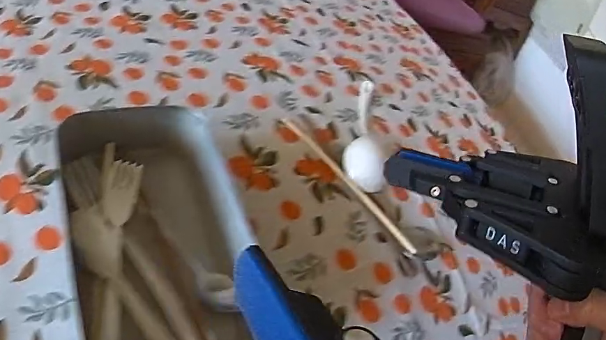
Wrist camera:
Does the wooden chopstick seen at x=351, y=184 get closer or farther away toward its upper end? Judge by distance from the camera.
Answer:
Farther away.
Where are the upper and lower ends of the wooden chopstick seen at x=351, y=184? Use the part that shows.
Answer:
x=284, y=117 and x=415, y=255
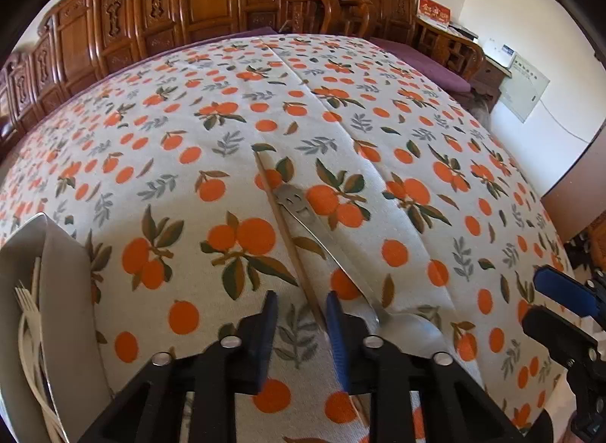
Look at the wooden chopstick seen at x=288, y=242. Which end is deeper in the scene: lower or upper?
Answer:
The upper end.
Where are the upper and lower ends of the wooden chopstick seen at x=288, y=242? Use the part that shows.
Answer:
x=254, y=152 and x=325, y=331
